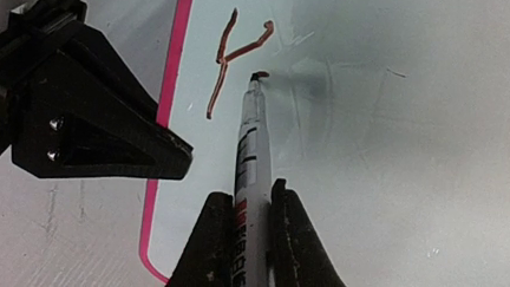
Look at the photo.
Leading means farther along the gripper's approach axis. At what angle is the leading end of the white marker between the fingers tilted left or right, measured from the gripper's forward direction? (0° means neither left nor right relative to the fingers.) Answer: 1 degree right
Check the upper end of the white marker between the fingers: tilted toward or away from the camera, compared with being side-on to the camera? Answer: away
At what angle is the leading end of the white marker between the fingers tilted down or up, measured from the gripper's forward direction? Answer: 14 degrees down
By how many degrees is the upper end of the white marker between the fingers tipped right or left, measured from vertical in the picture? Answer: 0 degrees
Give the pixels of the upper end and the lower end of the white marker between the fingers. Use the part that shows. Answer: (253, 72) and (252, 286)
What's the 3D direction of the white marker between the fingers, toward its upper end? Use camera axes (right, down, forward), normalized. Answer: (0.00, -0.53, 0.85)
